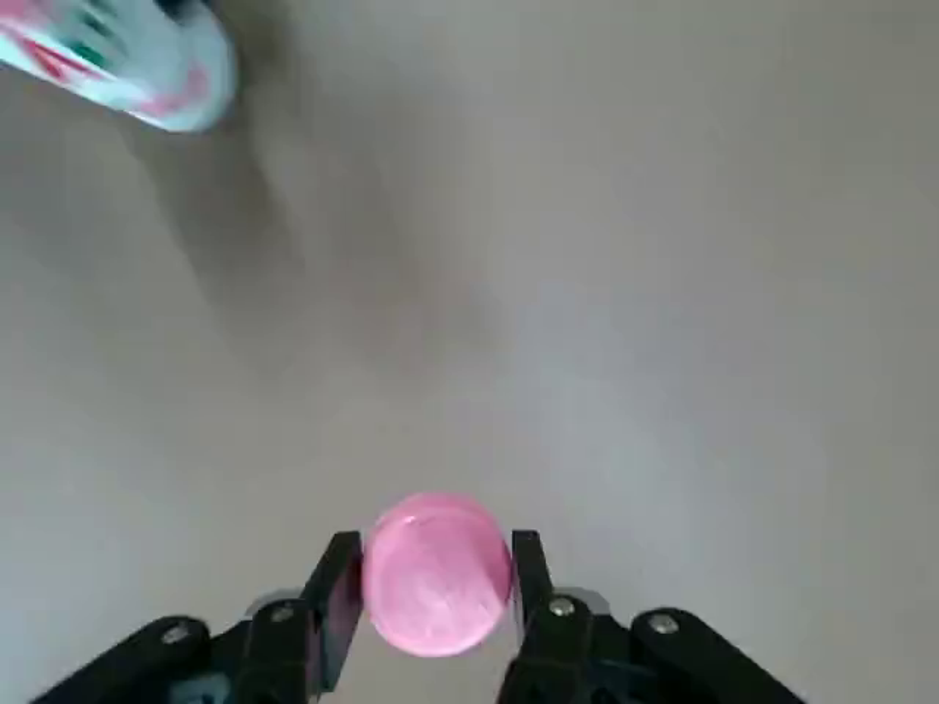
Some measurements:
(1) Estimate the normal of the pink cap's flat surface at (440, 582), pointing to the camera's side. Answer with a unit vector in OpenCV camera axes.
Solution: x=0.01, y=-0.11, z=-0.99
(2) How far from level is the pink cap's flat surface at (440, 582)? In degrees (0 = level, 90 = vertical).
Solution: 17 deg
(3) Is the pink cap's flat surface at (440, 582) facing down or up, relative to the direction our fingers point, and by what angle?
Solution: Up by 13 deg
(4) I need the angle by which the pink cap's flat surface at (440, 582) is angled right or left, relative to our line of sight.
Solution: Left by 2 deg
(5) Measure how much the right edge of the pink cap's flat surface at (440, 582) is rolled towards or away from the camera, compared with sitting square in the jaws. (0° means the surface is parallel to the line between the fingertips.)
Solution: Away by 1 deg
